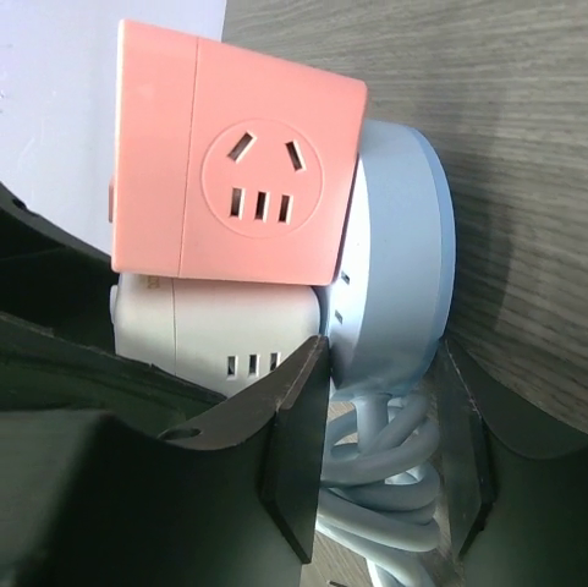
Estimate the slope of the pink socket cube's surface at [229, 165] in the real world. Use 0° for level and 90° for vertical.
83°
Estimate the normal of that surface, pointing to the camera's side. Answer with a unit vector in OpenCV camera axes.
x=0.24, y=0.37, z=-0.90
